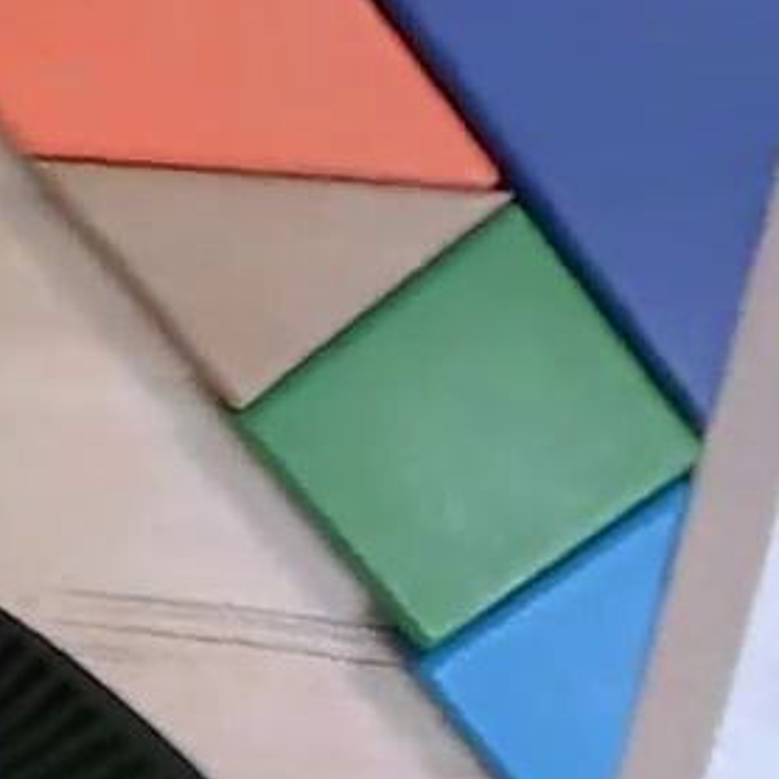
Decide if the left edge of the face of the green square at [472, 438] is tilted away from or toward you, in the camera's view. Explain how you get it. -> Normal (right, down, forward): x=0.30, y=0.19, z=-0.94
Result: Toward me
